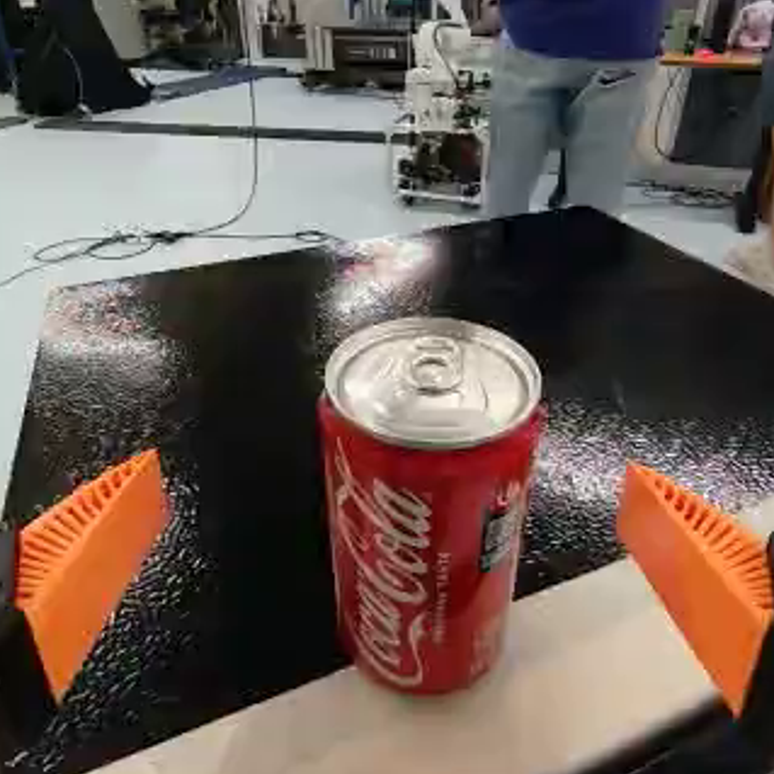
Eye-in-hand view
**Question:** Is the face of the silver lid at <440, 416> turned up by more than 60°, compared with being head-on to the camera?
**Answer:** No.

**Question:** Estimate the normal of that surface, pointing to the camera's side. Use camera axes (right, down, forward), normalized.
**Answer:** [0.00, -0.76, -0.65]

